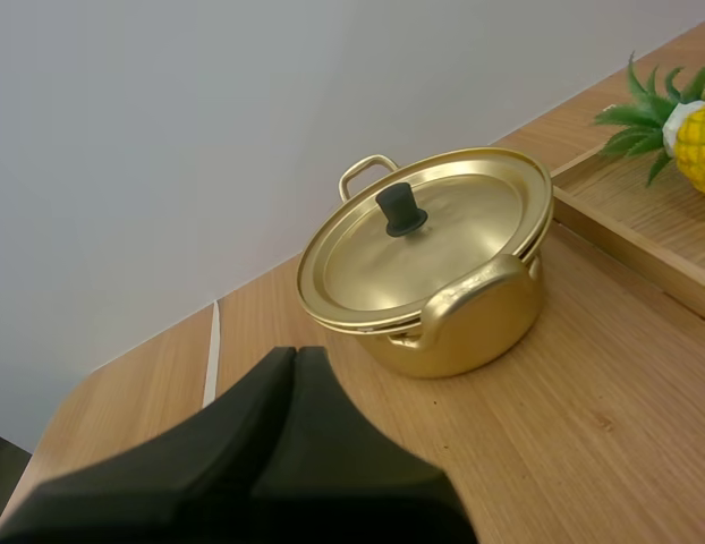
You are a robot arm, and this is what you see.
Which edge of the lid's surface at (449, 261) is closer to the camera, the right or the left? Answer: The right edge
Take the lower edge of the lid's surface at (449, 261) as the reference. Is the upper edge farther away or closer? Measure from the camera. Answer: Farther away
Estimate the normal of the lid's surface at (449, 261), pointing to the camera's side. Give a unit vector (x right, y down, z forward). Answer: x=-0.47, y=-0.74, z=-0.48
